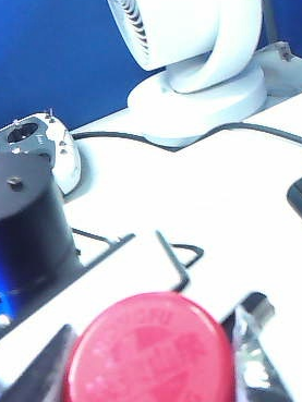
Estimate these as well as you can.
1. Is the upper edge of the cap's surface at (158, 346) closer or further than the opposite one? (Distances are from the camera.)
further
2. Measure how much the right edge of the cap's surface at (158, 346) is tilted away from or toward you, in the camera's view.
7° toward
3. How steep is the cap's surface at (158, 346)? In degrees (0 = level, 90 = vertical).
11°
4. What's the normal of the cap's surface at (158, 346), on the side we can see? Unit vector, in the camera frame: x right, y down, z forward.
x=-0.12, y=-0.72, z=-0.68
